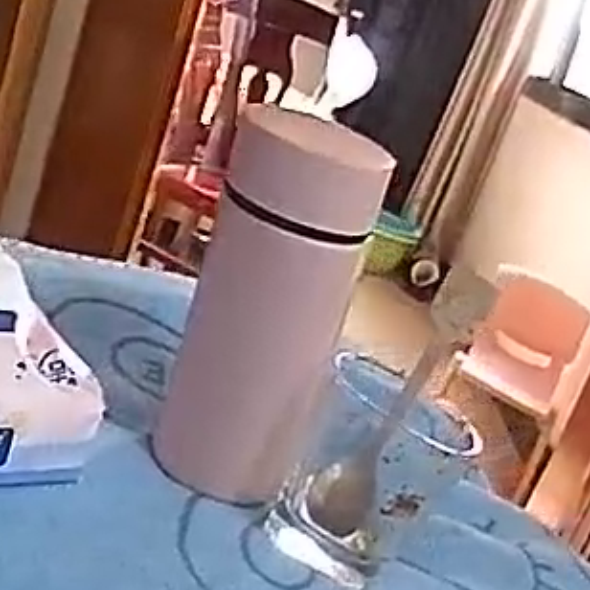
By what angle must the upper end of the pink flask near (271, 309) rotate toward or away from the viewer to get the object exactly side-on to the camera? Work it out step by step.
Ends: upper (321, 117); lower (212, 499)
Axis, lower to upper (right, down, forward): [0.28, -0.90, -0.34]
Result: turn it 22 degrees away from the viewer
